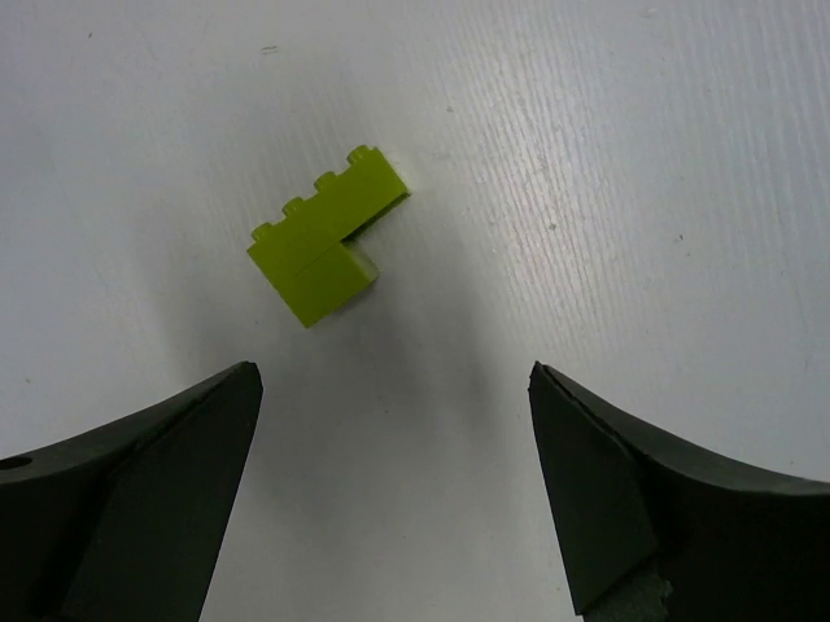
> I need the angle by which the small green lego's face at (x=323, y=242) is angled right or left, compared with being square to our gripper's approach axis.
3° left.
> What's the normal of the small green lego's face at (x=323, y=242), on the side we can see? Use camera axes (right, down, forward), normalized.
[-0.04, 0.18, -0.98]
